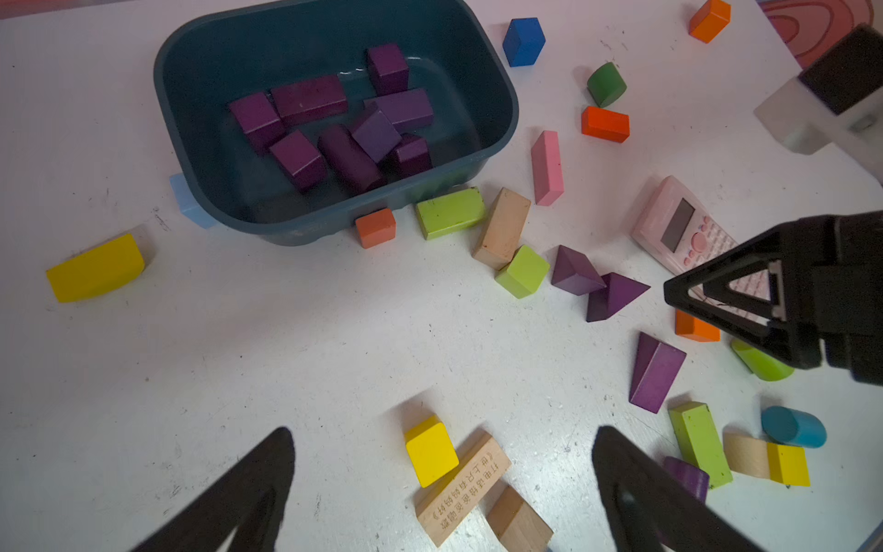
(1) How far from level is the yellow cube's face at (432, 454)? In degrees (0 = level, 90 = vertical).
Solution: 1 degree
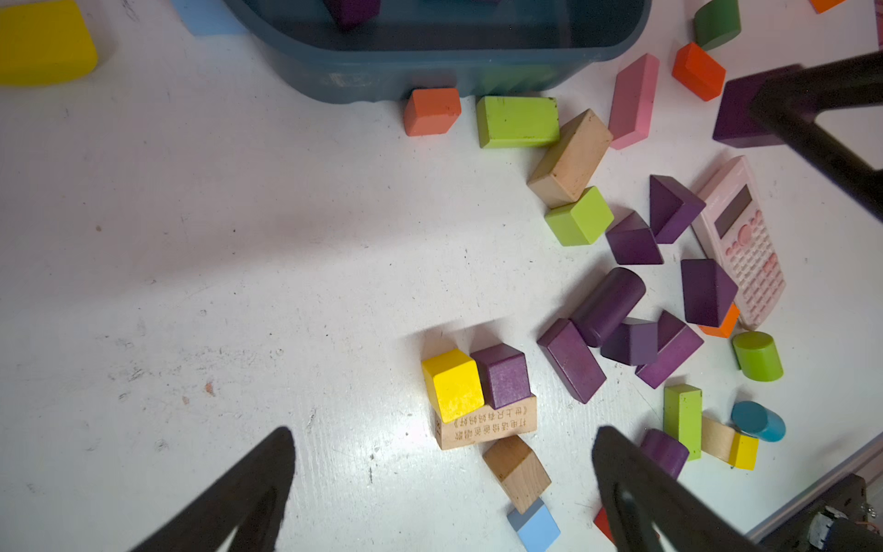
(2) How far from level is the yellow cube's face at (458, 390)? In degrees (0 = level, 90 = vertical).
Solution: 1 degree
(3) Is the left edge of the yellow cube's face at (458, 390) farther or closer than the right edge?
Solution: Closer
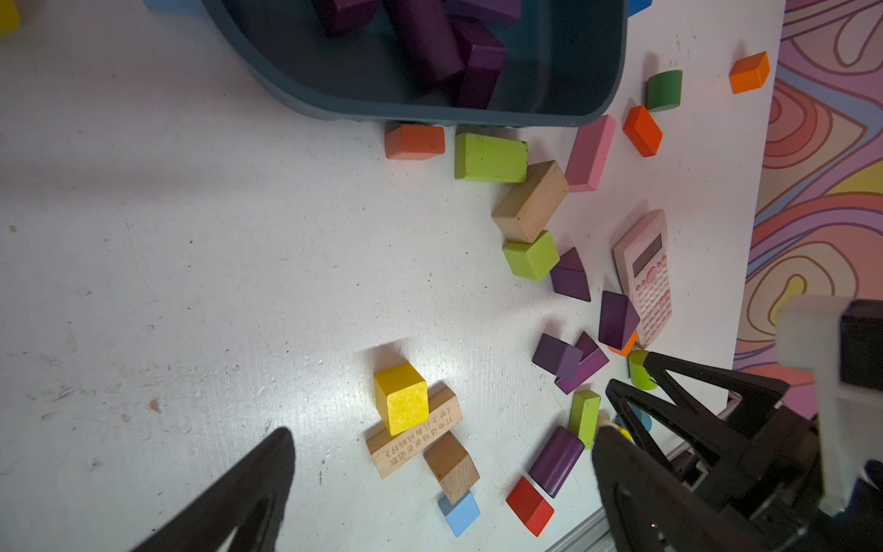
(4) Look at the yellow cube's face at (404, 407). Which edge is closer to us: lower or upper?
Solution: The upper edge
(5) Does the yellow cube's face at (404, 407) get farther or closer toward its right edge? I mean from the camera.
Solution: Farther
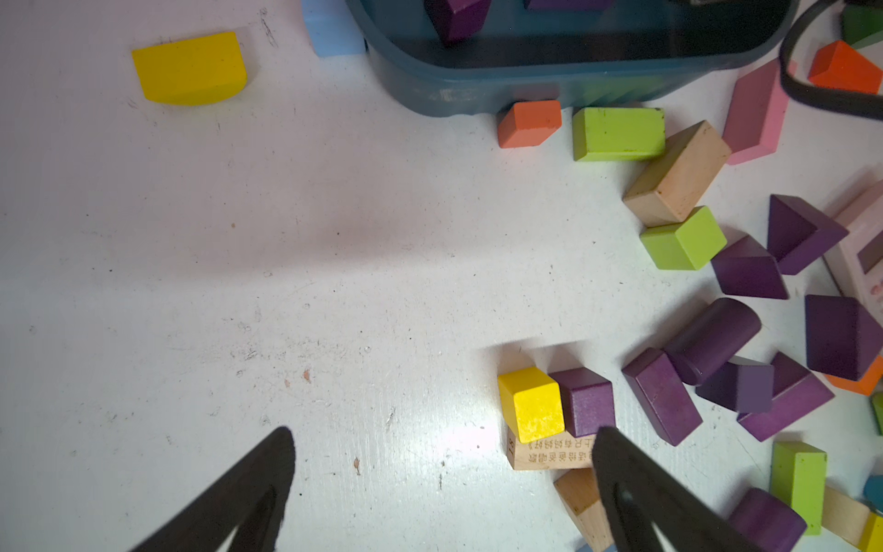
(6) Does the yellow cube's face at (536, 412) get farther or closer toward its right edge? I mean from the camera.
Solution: Farther
